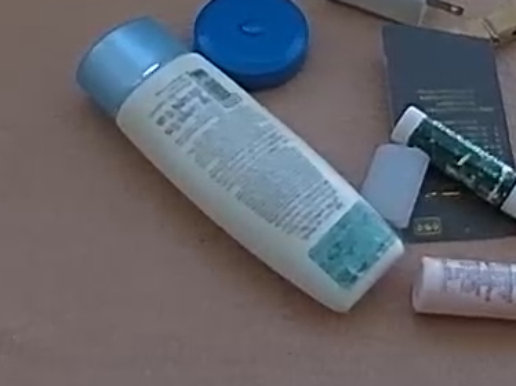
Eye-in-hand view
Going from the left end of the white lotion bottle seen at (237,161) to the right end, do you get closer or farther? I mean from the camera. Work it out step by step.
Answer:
Ends: right (375,285); left (102,34)
Axis, left to right (right, down, forward): [0.71, 0.65, -0.28]
Result: Closer.
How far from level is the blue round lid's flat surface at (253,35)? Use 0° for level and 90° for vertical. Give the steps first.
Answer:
Normal (right, down, forward): [0.02, -0.49, -0.87]
Up: [0.03, -0.51, -0.86]
Result: 1 degree.
